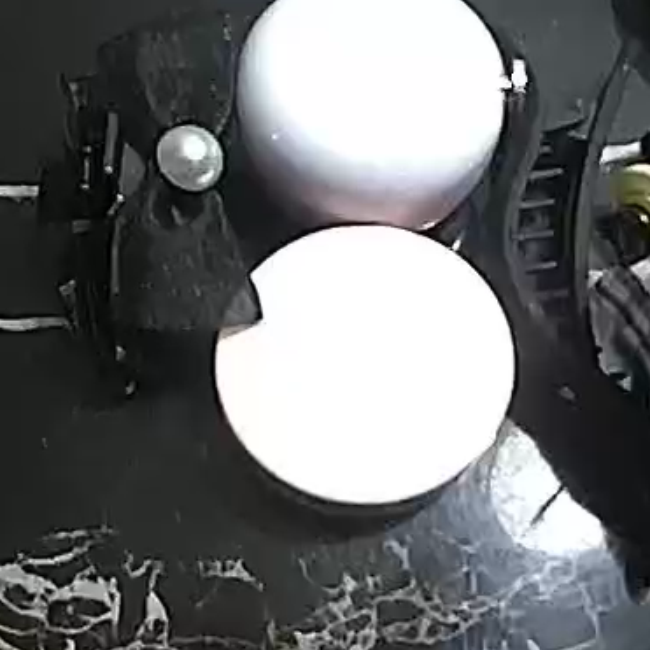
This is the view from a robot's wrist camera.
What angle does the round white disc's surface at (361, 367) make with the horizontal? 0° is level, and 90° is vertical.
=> 6°
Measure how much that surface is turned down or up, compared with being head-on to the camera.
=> 13° up
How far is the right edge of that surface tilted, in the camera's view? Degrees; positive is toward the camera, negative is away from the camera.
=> -5
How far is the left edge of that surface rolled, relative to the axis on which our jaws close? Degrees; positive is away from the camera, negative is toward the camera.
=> 2
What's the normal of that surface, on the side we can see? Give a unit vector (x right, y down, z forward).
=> (0.05, -0.26, -0.96)
